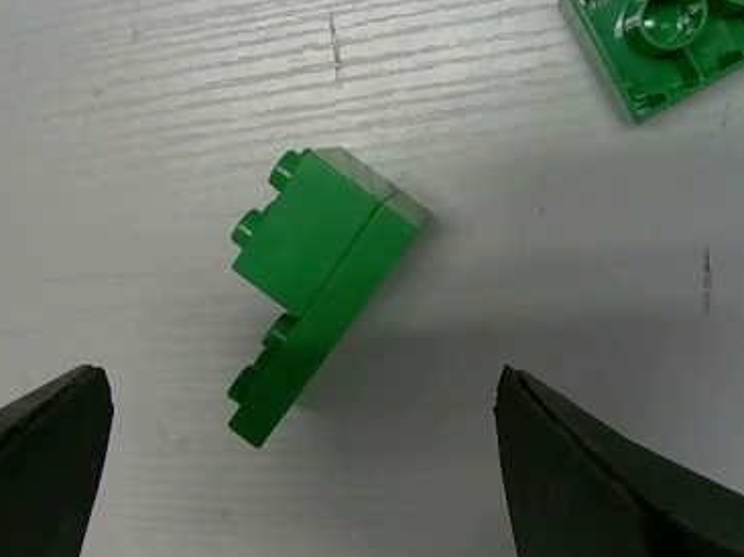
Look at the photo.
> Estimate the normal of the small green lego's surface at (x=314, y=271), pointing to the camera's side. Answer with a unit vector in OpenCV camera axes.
x=-0.10, y=0.20, z=-0.97
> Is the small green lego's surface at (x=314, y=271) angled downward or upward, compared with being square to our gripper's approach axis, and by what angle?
37 deg upward.
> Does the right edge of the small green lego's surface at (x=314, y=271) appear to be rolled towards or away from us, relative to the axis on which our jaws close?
Towards us.
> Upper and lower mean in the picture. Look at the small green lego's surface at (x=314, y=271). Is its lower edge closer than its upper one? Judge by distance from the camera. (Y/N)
N
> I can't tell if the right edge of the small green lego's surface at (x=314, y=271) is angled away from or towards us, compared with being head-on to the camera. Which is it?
Towards us.
